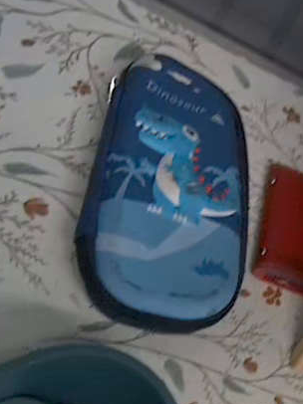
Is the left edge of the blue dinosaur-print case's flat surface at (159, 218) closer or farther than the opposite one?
closer
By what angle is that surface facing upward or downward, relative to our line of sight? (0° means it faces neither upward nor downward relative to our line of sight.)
up by 32 degrees
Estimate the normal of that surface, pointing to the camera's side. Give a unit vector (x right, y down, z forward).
(0.25, -0.53, -0.81)
